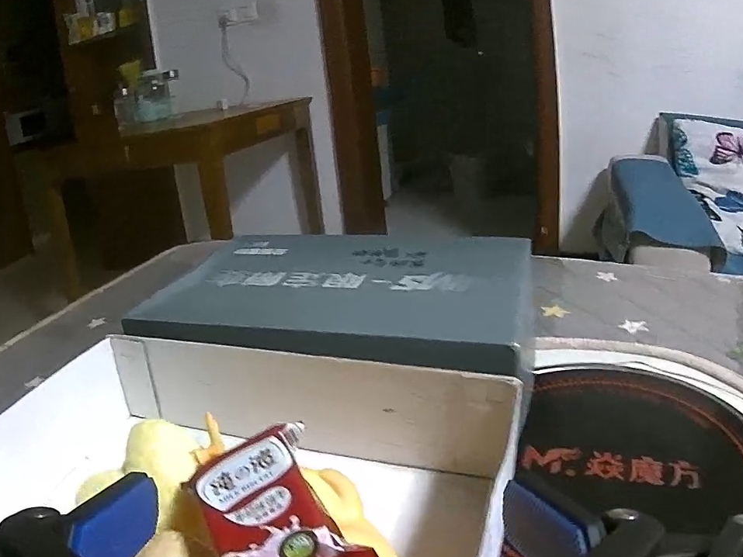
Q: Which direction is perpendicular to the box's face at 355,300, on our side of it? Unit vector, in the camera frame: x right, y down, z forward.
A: (-0.09, -0.93, -0.36)
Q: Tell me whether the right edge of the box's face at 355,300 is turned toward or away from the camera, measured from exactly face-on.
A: Toward the camera.
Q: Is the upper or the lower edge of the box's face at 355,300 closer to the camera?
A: The lower edge.
